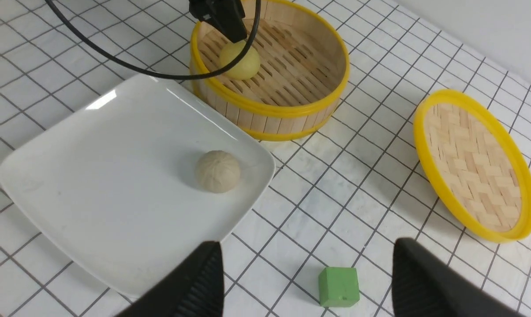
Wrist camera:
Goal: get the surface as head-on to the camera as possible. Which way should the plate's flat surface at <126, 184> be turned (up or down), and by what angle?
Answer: turn it 29° down
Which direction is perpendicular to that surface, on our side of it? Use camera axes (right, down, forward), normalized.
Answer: (0.16, -0.54, -0.83)
